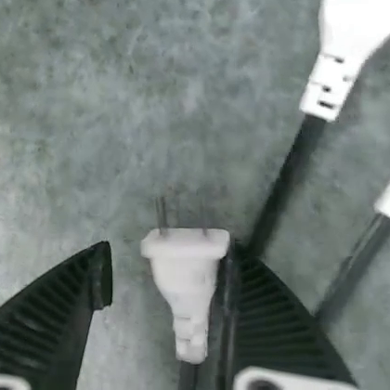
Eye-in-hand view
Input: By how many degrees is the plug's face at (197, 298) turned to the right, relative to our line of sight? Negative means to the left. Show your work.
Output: Normal (right, down, forward): [0.00, 0.33, -0.94]
Result: 0
